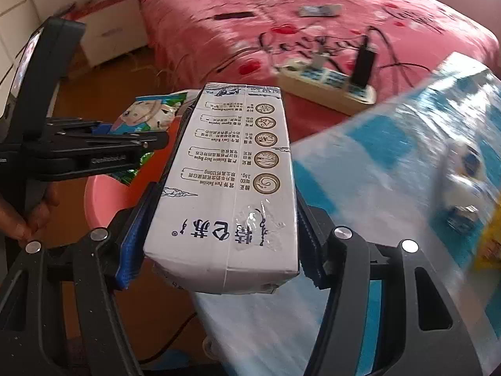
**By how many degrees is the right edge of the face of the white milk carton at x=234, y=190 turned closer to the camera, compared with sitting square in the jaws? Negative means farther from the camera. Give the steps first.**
Normal (right, down, forward): x=0.10, y=-0.63, z=-0.77
Line between the fingertips: x=0.99, y=-0.01, z=0.11
Result: -2

